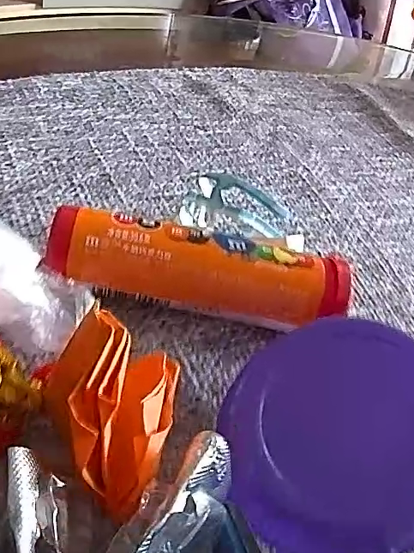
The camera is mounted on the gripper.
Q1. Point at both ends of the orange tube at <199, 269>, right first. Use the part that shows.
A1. <348, 307> and <47, 239>

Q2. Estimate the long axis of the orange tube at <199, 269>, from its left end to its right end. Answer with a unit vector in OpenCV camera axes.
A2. x=0.97, y=0.22, z=0.13

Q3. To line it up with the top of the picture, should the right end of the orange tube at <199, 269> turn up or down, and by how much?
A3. Turn it 13 degrees up

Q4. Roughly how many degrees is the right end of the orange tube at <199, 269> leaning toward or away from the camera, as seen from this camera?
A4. 7 degrees away from the camera

